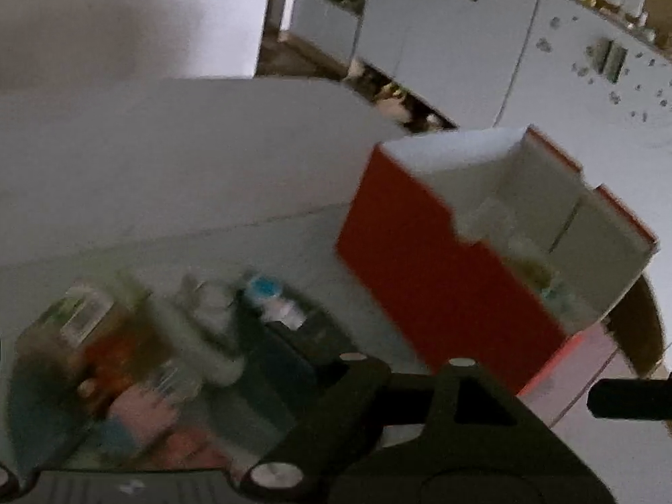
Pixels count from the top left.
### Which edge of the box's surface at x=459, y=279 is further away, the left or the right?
Left

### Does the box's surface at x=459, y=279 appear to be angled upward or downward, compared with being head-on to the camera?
Down

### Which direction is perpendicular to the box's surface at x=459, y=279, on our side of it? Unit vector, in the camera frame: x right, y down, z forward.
(-0.75, 0.18, -0.64)

